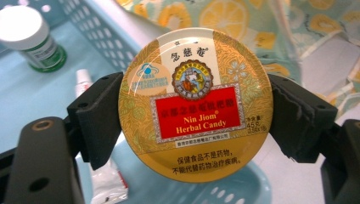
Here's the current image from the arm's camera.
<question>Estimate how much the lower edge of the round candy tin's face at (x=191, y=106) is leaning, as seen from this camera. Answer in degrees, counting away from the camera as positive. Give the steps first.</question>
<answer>Normal (right, down, forward): (0.03, 0.03, -1.00)
Result: 3</answer>
